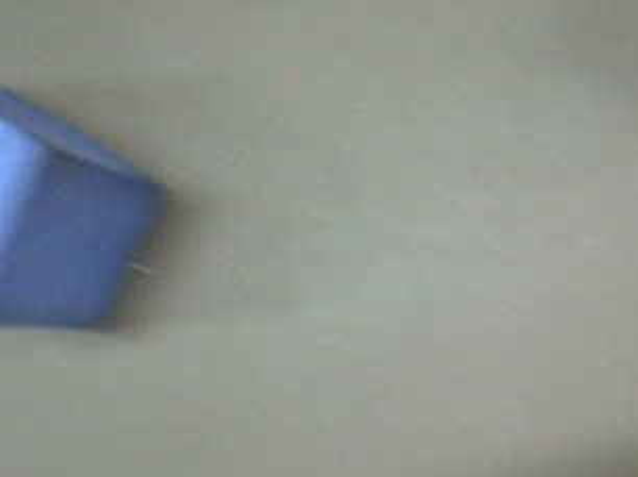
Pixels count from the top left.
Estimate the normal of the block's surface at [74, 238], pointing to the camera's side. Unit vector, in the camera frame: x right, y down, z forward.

[0.80, 0.46, -0.38]

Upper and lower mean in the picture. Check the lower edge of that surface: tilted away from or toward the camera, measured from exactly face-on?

Away

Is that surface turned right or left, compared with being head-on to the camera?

Right

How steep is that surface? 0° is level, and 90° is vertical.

87°

